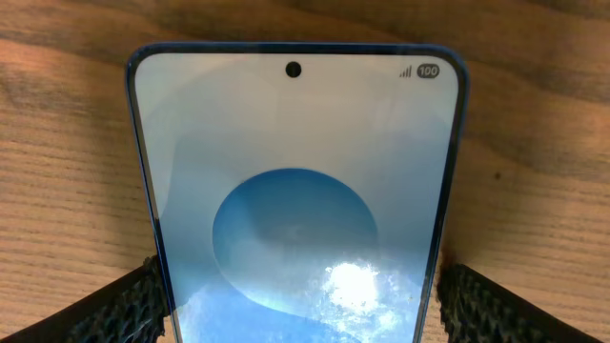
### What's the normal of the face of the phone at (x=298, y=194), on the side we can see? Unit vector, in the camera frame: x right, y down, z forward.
[-0.04, 0.36, -0.93]

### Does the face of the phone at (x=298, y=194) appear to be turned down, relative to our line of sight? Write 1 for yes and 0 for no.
1

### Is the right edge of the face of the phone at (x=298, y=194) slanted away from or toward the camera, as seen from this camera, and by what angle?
3° toward the camera

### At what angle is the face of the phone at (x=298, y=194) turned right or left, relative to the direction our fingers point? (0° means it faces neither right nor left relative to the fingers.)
1° left

